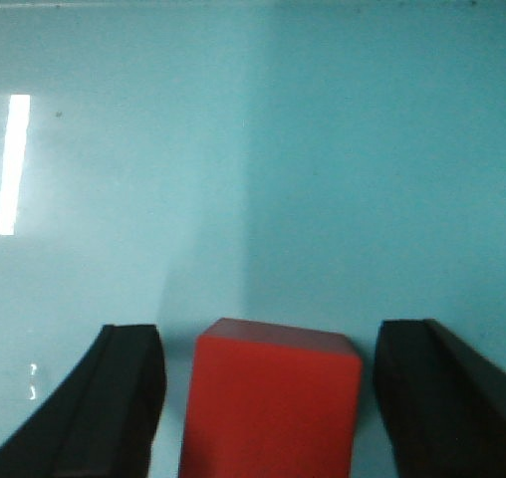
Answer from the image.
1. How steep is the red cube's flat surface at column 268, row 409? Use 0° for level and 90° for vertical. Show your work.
Normal (right, down, forward): (-0.10, -0.06, -0.99)
Up: (-0.08, -0.06, -0.99)
Result: 1 degree
